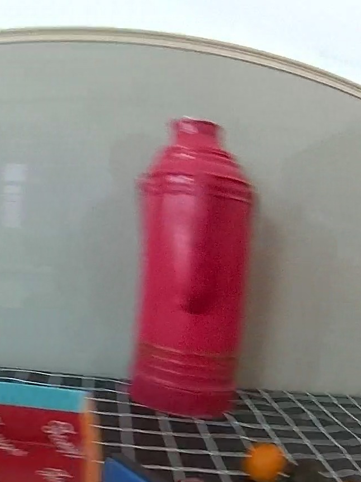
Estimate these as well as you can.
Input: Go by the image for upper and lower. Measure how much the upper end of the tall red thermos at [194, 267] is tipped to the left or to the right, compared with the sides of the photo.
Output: to the right by 2°
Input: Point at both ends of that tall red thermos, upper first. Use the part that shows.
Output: [191, 118] and [178, 415]
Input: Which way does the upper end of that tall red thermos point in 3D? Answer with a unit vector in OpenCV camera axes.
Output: (0.05, -1.00, 0.04)
